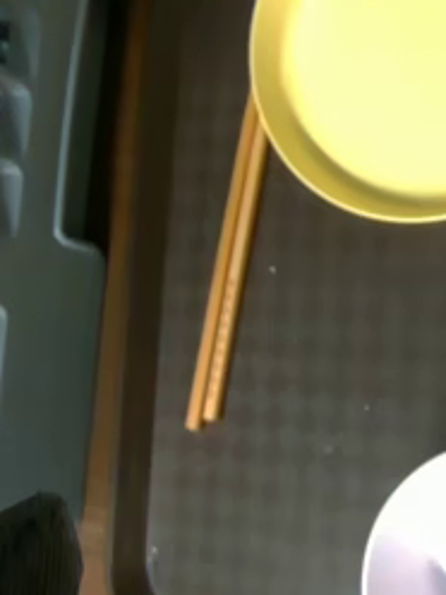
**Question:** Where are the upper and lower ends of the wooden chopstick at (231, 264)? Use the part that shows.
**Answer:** (260, 98) and (201, 431)

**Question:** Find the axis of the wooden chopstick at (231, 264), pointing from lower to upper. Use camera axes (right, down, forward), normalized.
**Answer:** [0.16, -0.98, -0.06]

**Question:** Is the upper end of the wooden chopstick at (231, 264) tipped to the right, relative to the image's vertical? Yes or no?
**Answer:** Yes

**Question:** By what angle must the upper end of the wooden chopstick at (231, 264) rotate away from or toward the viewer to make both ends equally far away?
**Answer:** Turn it 1 degree away from the viewer

